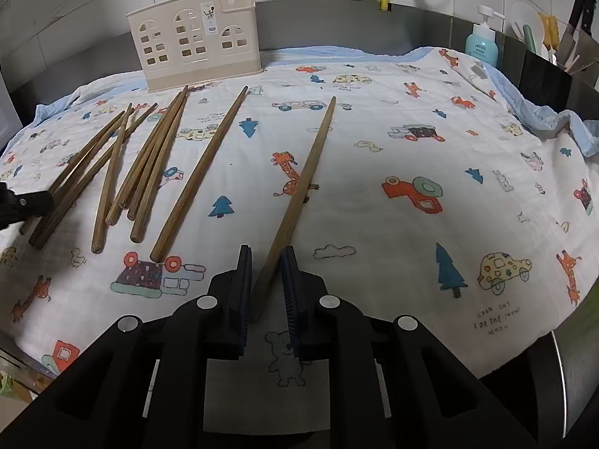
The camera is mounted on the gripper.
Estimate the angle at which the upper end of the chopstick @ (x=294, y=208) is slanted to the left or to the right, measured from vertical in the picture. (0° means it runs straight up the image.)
Right by 22 degrees.
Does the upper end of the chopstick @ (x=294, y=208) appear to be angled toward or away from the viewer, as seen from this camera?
Away.
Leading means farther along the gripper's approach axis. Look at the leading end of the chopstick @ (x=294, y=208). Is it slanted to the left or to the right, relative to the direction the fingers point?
Right.
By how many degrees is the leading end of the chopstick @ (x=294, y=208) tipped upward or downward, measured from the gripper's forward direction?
Up by 30 degrees.
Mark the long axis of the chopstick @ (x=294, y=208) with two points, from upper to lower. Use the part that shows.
(x=335, y=97) and (x=247, y=317)
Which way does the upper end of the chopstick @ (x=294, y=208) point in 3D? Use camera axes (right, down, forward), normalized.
[0.27, -0.75, 0.61]
